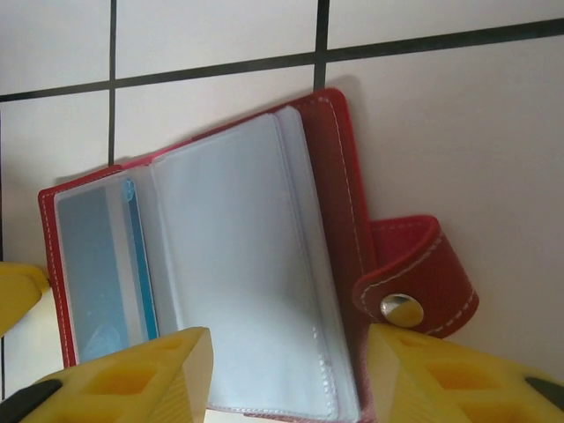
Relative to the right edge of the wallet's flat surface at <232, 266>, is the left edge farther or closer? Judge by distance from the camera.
farther
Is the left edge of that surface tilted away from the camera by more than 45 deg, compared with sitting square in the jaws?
no
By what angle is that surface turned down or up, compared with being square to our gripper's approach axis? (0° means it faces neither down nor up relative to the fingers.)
up by 25 deg
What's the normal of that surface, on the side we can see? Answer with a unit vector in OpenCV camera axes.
x=-0.43, y=0.02, z=-0.90
